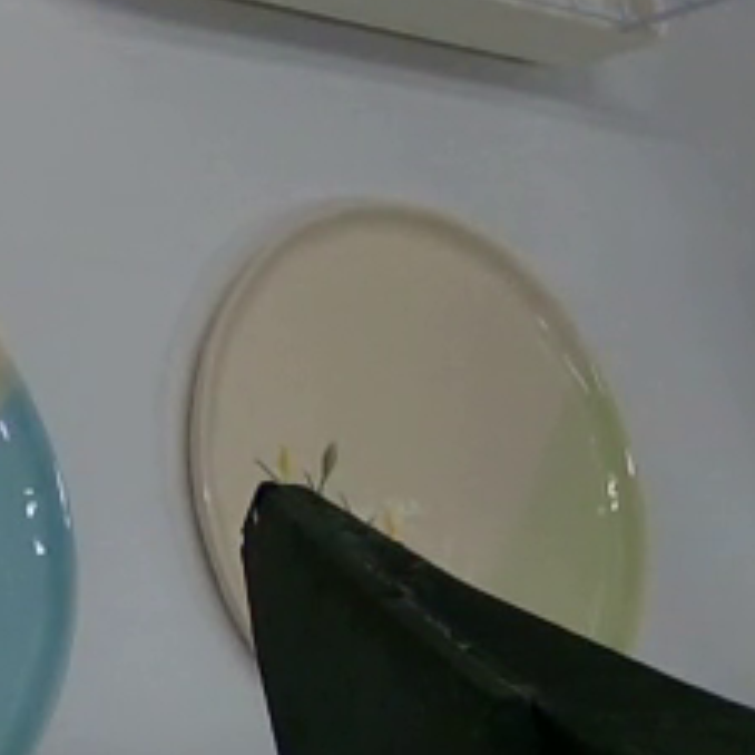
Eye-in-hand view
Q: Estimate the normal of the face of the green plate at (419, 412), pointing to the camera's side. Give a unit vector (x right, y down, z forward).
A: [0.67, -0.23, -0.70]
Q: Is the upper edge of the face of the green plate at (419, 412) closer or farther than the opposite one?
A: farther
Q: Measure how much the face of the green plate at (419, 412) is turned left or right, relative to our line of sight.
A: right by 45 degrees
